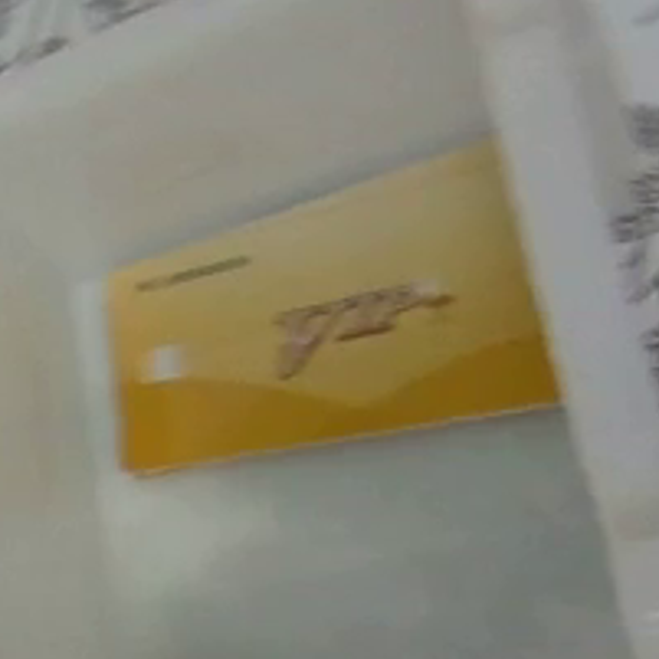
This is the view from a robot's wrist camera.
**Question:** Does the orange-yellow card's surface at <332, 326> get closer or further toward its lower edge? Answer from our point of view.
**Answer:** closer

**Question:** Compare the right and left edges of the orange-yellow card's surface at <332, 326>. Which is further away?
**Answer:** the left edge

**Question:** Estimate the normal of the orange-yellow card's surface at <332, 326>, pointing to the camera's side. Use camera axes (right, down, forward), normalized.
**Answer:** [-0.25, -0.30, -0.92]

